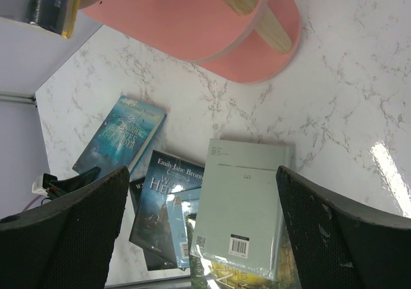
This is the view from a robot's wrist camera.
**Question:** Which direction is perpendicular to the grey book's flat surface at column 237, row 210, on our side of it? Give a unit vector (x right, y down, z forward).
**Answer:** x=-0.40, y=-0.20, z=-0.89

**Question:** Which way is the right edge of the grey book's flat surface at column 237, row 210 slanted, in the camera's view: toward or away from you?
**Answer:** Toward.

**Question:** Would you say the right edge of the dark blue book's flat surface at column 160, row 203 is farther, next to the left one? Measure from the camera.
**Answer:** Nope.

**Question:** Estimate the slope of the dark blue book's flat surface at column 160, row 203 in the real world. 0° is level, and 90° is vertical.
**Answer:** 9°.

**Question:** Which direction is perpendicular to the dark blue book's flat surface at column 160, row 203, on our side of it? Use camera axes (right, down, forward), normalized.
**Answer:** x=-0.39, y=-0.04, z=-0.92

